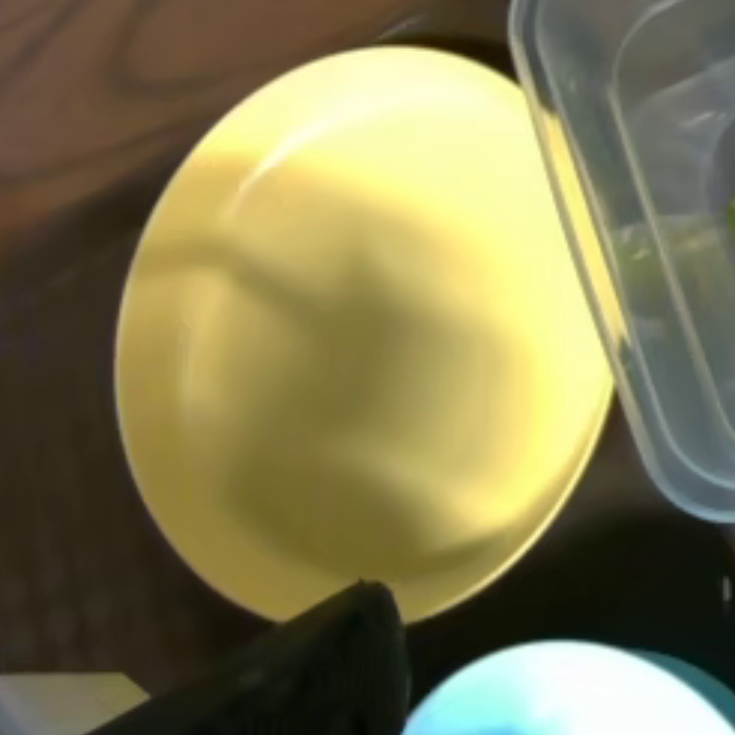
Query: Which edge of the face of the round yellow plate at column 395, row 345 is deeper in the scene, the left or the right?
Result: The left edge.
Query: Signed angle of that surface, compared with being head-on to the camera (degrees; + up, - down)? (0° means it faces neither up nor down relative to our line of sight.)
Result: 6
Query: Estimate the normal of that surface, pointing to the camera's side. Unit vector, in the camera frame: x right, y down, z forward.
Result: x=-0.62, y=-0.07, z=-0.78
